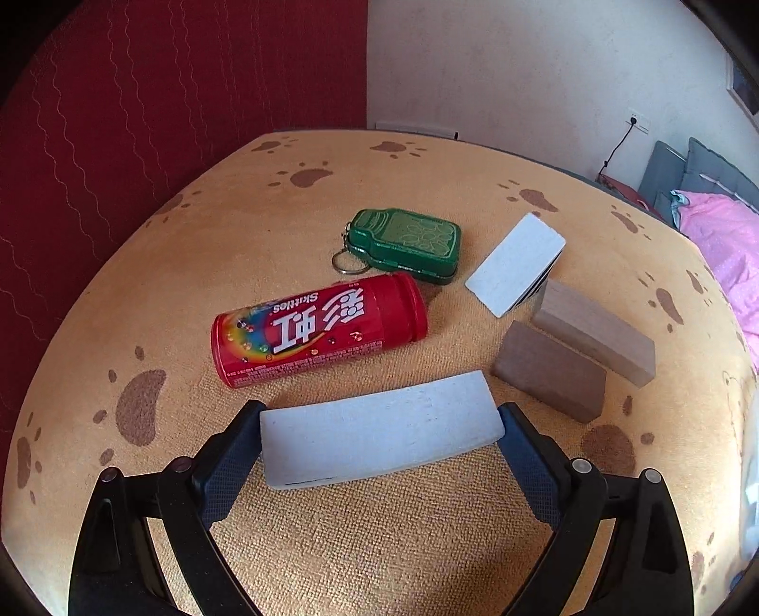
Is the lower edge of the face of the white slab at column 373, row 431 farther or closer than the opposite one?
closer

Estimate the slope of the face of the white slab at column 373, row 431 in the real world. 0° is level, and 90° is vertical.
1 degree

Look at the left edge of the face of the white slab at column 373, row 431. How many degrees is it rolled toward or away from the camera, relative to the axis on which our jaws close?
0 degrees

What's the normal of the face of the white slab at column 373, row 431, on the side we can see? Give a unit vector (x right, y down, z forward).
(0.02, -0.62, -0.79)

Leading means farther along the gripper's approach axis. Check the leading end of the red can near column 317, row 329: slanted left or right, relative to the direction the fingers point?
right

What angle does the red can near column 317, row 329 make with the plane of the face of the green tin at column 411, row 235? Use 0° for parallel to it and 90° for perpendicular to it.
2 degrees

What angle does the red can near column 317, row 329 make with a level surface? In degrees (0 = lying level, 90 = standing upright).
0 degrees

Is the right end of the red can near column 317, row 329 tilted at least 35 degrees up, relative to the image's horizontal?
no

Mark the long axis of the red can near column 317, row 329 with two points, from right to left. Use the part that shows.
column 423, row 301 and column 213, row 357

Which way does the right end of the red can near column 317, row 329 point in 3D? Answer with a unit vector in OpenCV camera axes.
(0.94, -0.24, 0.23)

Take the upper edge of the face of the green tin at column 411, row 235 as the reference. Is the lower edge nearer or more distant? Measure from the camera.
nearer

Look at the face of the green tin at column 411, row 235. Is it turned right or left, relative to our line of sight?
right

